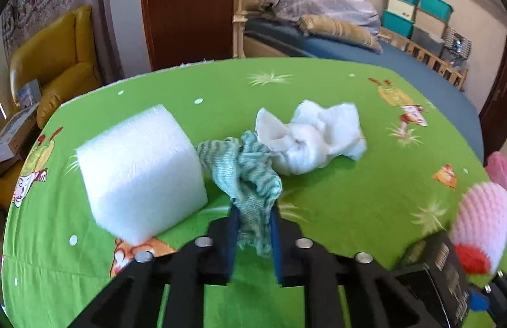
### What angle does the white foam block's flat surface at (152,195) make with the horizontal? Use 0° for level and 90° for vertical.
88 degrees

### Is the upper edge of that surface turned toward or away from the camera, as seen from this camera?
toward

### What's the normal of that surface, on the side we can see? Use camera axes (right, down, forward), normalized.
(0.64, 0.59, -0.50)

